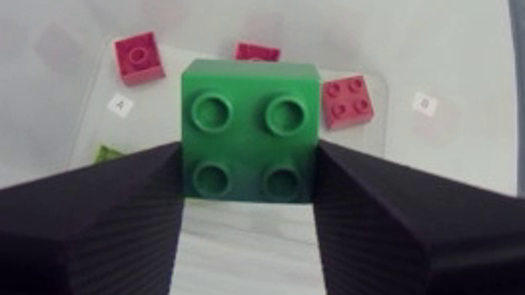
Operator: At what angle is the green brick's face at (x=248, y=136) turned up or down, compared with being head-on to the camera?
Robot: 18 degrees down
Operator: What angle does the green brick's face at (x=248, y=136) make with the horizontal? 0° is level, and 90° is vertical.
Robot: 33 degrees
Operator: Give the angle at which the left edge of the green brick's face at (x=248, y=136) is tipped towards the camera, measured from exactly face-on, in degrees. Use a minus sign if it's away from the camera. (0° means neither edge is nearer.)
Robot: -2
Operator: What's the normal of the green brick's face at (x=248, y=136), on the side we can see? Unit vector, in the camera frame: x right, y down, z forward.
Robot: (0.00, 0.33, -0.94)
